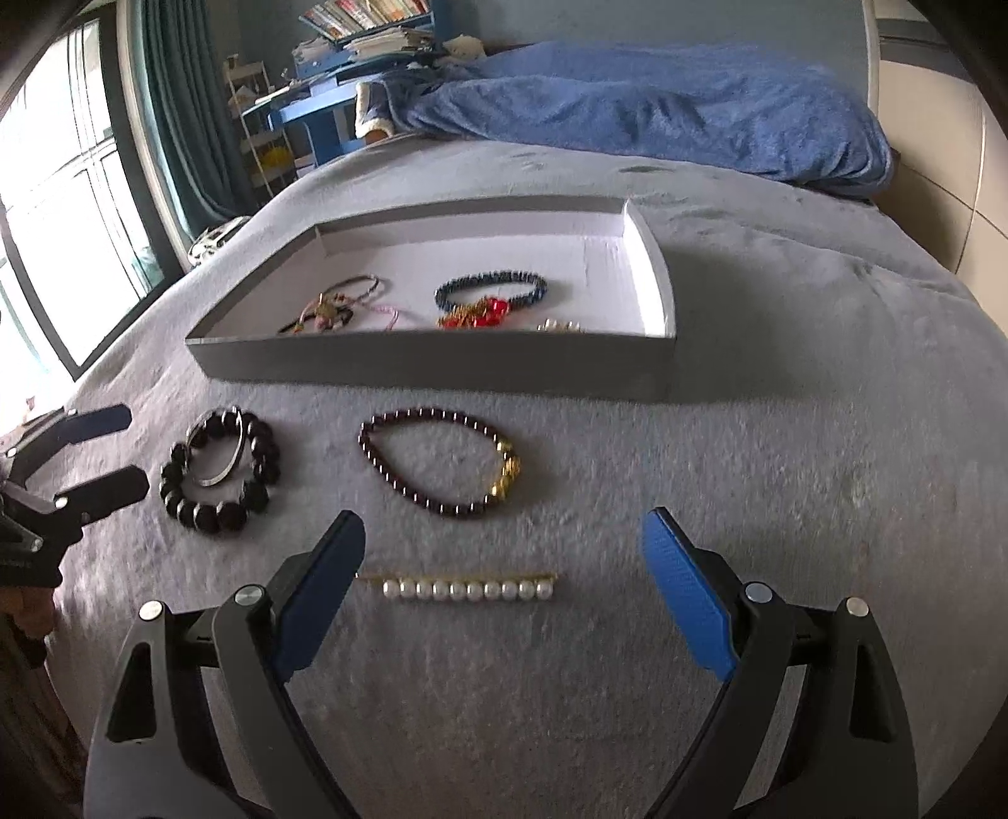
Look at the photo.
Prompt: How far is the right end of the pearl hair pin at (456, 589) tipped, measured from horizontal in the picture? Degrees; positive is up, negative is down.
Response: -1

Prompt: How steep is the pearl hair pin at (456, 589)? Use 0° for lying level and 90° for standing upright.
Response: 1 deg

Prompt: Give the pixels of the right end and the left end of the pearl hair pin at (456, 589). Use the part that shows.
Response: (557, 587) and (356, 584)

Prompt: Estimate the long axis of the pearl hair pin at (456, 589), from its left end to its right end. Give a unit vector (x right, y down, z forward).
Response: [1.00, -0.05, -0.04]

